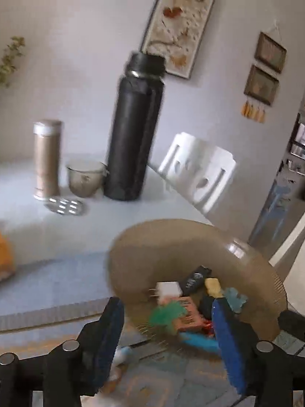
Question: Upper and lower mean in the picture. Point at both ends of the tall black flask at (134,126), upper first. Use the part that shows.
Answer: (148,53) and (123,200)

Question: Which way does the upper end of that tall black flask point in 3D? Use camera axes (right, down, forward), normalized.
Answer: x=0.17, y=-0.90, z=-0.41

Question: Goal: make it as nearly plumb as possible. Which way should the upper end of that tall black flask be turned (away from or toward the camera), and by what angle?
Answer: Turn it toward the camera by 1°

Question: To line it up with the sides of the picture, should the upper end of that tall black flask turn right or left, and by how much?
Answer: Turn it left by 10°

